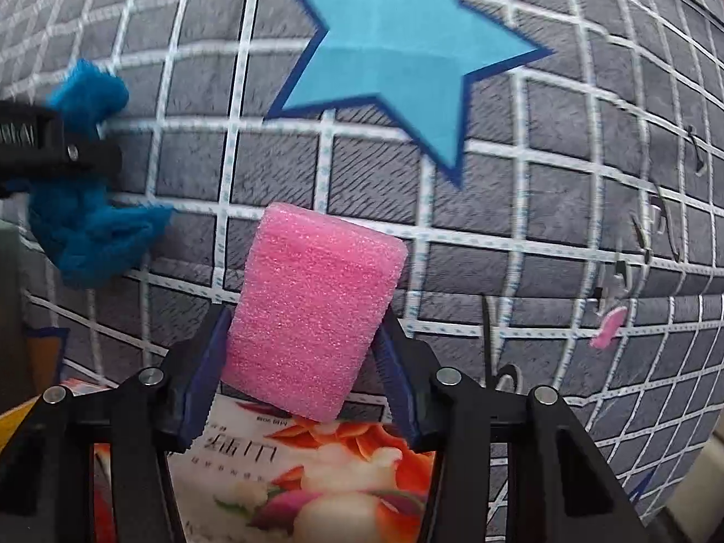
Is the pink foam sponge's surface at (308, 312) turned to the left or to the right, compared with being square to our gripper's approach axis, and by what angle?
To the left by 12 degrees
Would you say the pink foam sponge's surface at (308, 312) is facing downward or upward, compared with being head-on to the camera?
Downward
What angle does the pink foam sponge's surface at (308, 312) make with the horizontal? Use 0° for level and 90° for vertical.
1 degree
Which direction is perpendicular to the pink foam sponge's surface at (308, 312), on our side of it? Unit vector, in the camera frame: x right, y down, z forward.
[-0.02, 0.18, -0.98]
